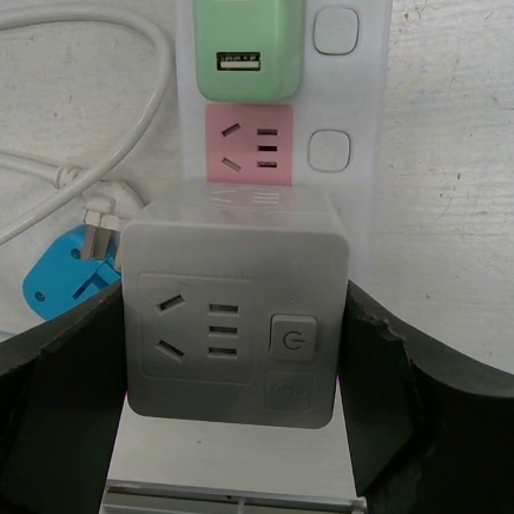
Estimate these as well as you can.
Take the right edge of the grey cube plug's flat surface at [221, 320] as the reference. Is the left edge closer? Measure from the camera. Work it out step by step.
Normal (right, down, forward): (-0.07, 0.28, -0.96)
Result: No.
